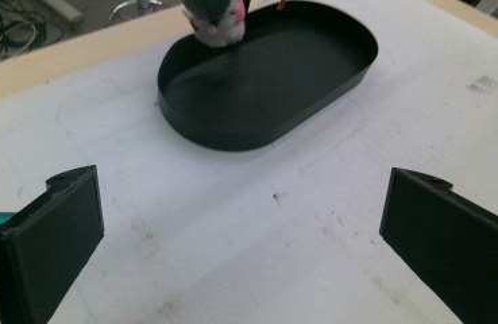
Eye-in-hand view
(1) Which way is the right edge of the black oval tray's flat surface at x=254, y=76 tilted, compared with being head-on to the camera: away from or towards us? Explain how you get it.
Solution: Normal (right, down, forward): [0.22, -0.55, -0.81]
Result: Away.
